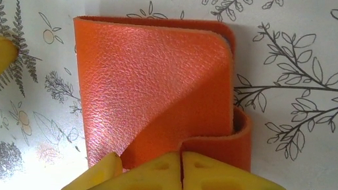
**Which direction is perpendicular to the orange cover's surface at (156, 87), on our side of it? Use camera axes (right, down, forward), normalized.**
[-0.49, 0.38, -0.79]

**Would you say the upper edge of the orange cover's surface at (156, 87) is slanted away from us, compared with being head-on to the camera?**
No.

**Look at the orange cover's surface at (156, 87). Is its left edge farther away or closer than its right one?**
Farther away.

